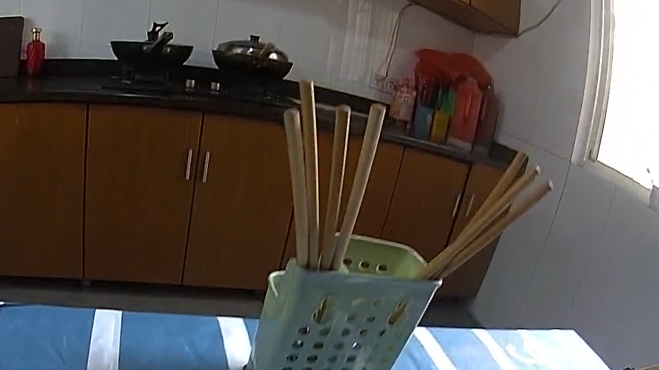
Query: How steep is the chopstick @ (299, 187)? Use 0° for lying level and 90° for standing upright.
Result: 60 degrees.
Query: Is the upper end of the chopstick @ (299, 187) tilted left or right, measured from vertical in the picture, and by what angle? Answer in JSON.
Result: {"direction": "left", "degrees": 3}
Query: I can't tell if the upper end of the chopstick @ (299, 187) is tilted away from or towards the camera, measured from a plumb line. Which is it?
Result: Towards.
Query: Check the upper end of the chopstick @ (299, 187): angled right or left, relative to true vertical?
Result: Left.
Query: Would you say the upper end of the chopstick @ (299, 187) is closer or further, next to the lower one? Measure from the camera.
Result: Closer.
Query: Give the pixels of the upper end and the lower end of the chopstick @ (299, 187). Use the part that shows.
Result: (293, 108) and (301, 267)
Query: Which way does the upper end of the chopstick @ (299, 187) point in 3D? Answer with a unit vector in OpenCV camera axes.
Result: (0.02, -0.76, -0.65)
